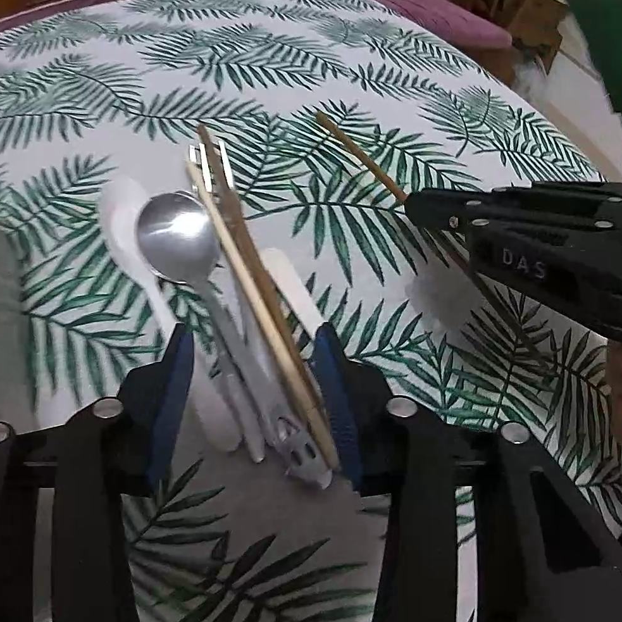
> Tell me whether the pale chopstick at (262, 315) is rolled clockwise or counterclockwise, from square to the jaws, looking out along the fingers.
Counterclockwise
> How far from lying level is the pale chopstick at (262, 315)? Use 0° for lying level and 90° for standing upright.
5 degrees
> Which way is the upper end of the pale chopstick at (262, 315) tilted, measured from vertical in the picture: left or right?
Left
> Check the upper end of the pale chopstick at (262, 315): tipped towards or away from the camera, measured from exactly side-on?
Away
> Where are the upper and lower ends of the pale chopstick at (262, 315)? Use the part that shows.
(189, 160) and (338, 467)
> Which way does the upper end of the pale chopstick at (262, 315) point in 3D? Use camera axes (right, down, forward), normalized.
x=-0.46, y=-0.85, z=0.27
